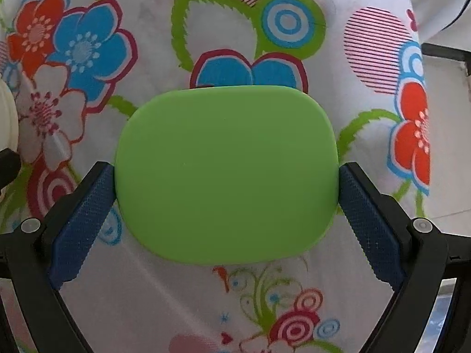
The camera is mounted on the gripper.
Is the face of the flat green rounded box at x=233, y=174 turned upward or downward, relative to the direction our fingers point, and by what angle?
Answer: Up by 28°.
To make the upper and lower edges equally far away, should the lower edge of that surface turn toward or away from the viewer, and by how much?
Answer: Turn it toward the viewer by 4°.
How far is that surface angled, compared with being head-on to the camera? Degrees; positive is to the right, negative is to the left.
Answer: 1
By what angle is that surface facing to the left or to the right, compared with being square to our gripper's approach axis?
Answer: Left by 1°.
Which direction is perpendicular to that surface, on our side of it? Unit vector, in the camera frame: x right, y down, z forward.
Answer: (0.02, 0.08, -1.00)
